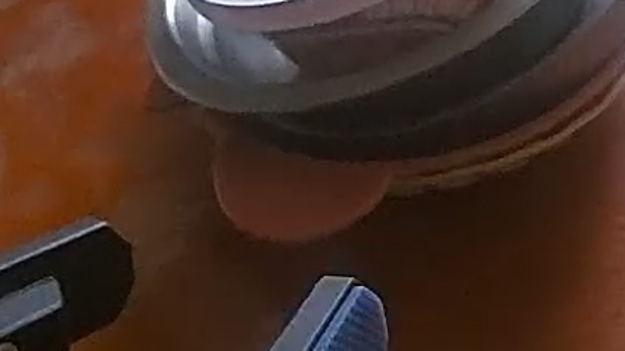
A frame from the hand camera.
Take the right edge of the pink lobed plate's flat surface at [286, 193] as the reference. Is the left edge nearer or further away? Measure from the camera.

Further away

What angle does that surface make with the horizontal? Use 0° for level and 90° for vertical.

9 degrees

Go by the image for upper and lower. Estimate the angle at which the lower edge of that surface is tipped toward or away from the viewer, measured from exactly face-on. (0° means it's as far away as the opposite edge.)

Toward by 35 degrees

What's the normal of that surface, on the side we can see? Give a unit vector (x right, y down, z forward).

[-0.34, -0.55, -0.76]

